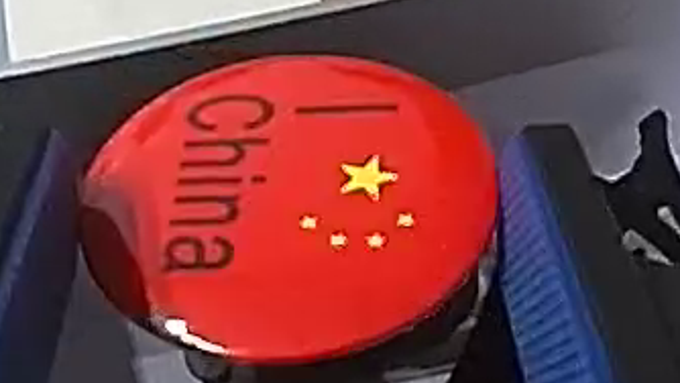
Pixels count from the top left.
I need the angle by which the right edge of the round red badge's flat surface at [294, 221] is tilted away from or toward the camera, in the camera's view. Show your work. Normal (right, down, forward): [-0.05, -0.60, -0.80]
Result: 5° toward the camera
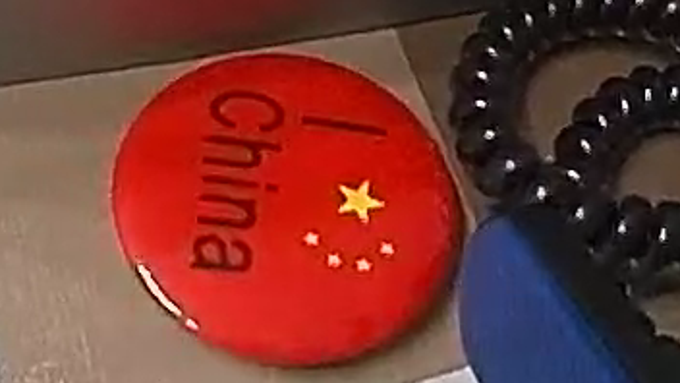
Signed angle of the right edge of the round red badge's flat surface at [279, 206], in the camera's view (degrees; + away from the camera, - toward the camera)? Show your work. Normal (right, down, forward): [0.23, -0.49, -0.84]
Result: 13
